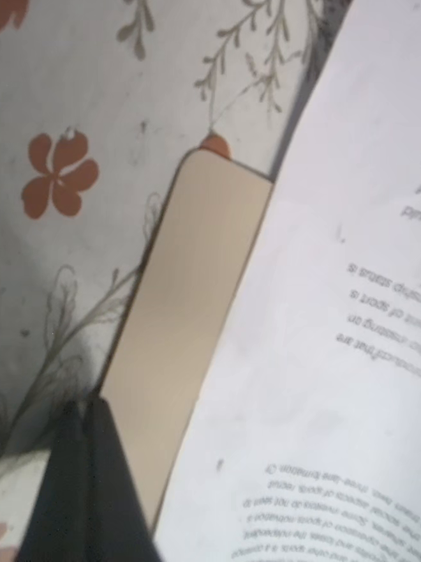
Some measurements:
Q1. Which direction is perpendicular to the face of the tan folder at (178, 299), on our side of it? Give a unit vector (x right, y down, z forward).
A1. x=0.59, y=0.34, z=-0.73

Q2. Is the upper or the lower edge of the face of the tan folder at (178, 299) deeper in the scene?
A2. Lower.

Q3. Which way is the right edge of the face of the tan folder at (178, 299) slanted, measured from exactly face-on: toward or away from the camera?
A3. Away.

